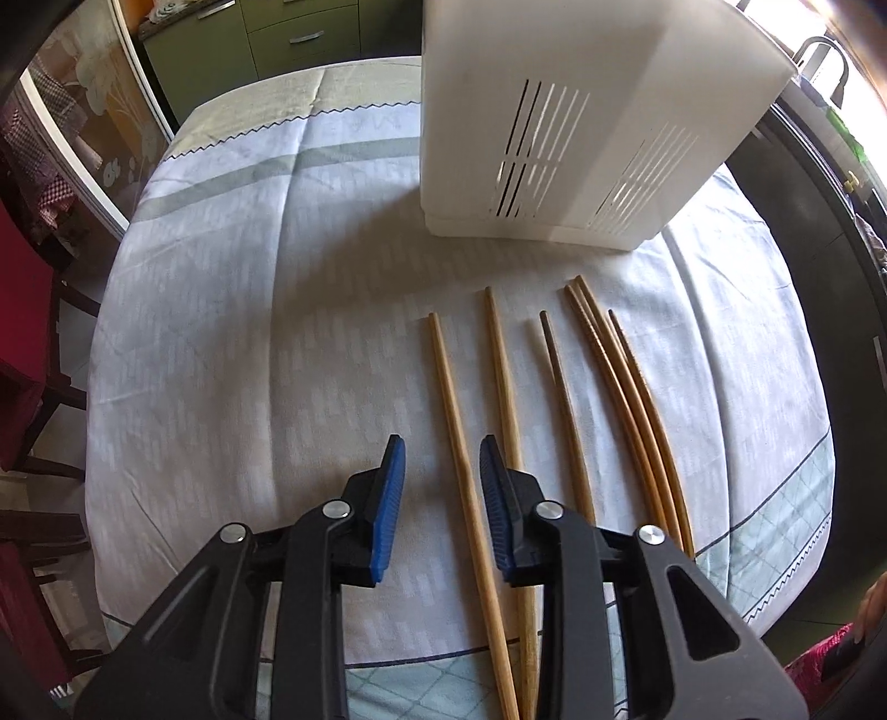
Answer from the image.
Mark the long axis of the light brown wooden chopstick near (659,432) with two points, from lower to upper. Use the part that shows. (691,558) and (608,310)
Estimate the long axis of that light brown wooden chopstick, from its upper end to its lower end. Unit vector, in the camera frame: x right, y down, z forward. [0.32, 0.91, -0.28]
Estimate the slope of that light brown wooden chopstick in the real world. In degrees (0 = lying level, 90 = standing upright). 1 degree
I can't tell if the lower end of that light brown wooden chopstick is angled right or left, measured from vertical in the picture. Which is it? right
